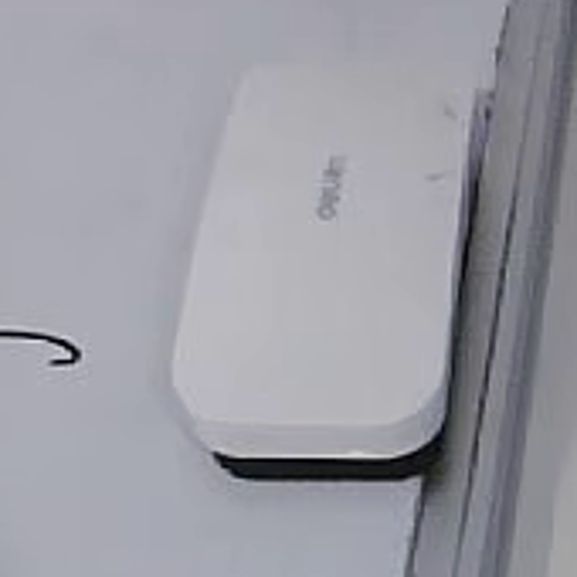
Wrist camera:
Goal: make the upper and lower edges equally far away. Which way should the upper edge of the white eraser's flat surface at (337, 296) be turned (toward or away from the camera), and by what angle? turn it toward the camera by 44 deg
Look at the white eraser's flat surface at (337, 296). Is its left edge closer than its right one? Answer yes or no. no
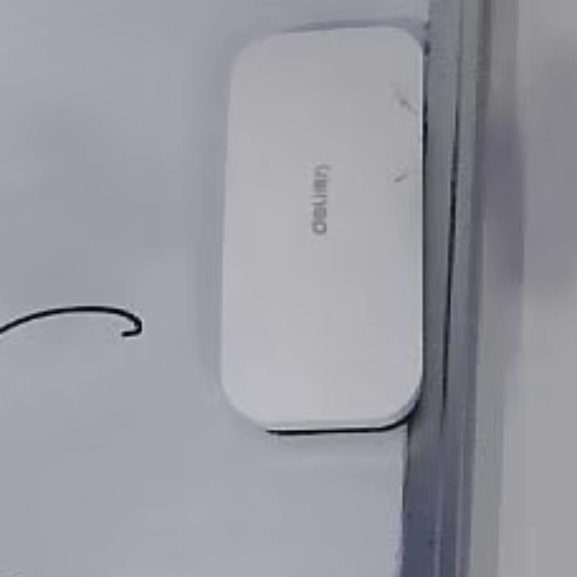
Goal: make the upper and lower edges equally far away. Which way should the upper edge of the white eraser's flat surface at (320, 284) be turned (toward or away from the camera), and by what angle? turn it toward the camera by 22 deg
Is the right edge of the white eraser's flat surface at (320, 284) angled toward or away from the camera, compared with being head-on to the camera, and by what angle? toward by 10 deg
